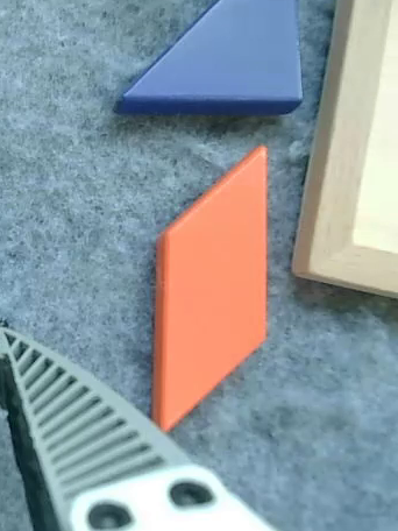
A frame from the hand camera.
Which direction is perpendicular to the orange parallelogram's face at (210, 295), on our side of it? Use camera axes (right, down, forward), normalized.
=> (0.34, -0.06, -0.94)
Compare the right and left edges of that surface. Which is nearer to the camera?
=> The left edge
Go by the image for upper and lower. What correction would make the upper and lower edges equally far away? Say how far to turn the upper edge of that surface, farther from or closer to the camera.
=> Turn it closer to the camera by 1 degree
